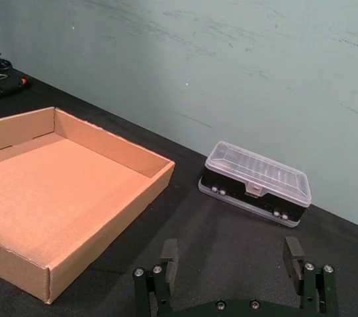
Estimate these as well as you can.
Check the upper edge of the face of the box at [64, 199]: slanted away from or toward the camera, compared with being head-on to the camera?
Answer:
away
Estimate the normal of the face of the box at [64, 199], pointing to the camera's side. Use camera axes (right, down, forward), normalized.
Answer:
[0.25, -0.84, -0.48]
